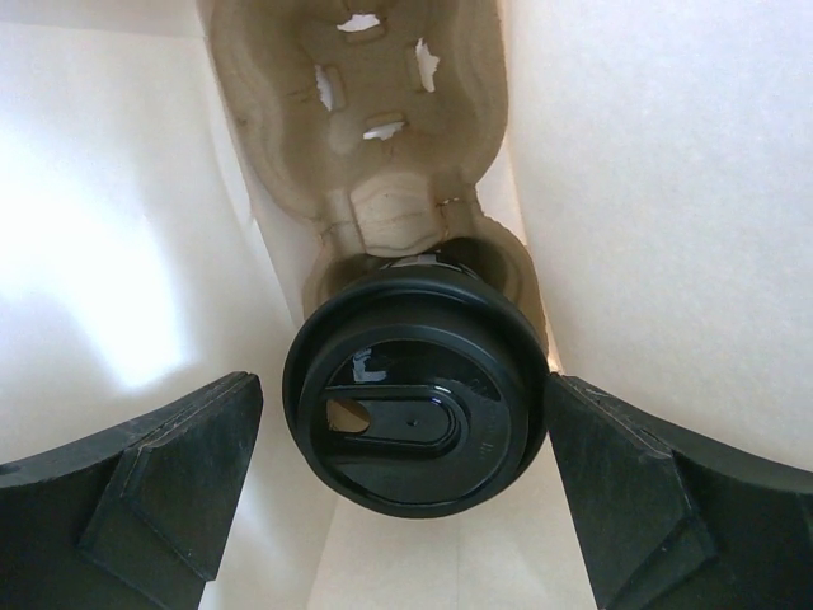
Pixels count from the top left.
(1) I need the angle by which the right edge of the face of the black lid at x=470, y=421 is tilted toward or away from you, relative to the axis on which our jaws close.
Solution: 6 deg toward
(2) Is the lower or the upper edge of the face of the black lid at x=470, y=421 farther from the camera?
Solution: Lower
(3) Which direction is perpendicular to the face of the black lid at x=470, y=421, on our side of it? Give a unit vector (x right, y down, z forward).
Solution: (-0.09, 0.38, -0.92)
